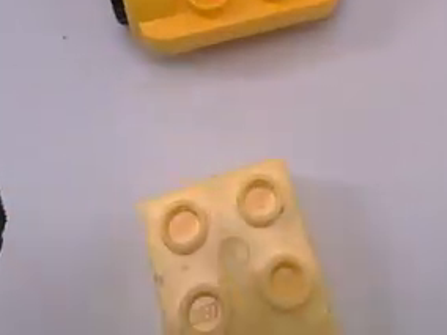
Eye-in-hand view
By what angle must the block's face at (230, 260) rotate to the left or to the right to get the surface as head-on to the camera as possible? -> turn it to the left by 2 deg
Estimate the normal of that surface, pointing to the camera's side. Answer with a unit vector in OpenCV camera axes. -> x=0.02, y=-0.22, z=-0.97
